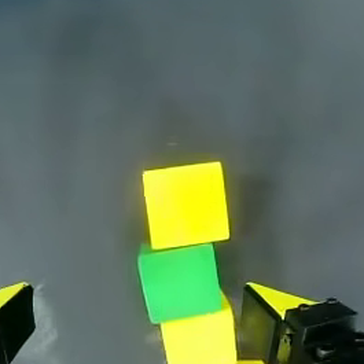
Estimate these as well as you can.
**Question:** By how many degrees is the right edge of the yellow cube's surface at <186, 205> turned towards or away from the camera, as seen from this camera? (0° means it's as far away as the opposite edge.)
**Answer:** away by 4 degrees

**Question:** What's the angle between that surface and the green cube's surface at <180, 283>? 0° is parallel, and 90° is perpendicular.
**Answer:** 5 degrees

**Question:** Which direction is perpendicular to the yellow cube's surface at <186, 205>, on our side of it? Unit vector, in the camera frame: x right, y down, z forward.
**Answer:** x=0.06, y=0.06, z=-1.00

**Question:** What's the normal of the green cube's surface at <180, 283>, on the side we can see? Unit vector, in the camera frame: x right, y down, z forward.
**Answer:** x=0.03, y=-0.02, z=-1.00

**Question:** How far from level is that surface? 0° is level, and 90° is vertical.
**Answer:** 1 degree

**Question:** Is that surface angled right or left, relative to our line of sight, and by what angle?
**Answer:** right by 2 degrees

